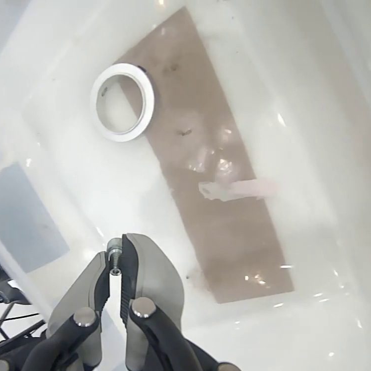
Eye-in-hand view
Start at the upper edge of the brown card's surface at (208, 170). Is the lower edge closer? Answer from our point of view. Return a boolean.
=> False
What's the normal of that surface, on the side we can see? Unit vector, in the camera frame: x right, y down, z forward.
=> [-0.11, 0.20, -0.97]
